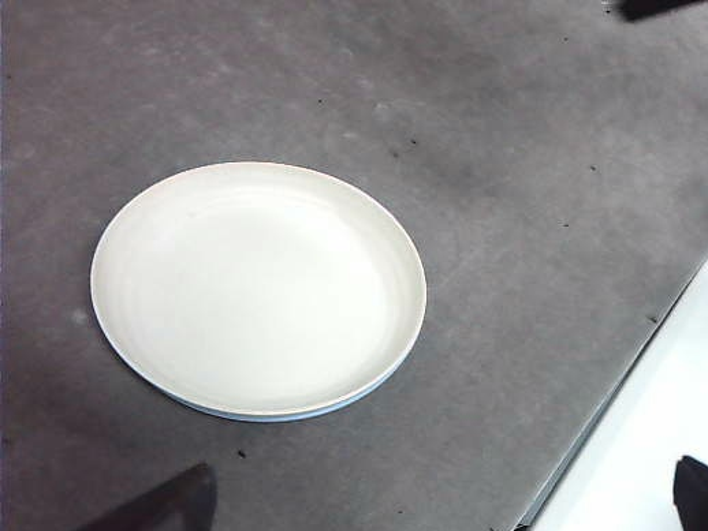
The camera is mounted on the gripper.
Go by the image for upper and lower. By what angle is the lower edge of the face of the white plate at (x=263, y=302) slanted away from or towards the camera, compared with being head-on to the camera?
30° towards
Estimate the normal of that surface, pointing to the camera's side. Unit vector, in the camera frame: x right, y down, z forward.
x=0.07, y=-0.55, z=-0.83
